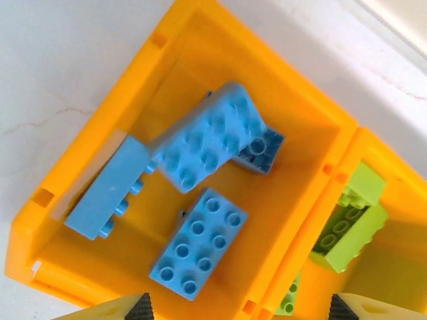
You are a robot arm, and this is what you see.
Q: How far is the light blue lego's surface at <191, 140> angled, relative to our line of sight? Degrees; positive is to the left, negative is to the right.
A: -10
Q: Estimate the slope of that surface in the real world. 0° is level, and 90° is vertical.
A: 10°
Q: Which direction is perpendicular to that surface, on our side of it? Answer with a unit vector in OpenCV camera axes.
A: [0.24, 0.11, -0.96]
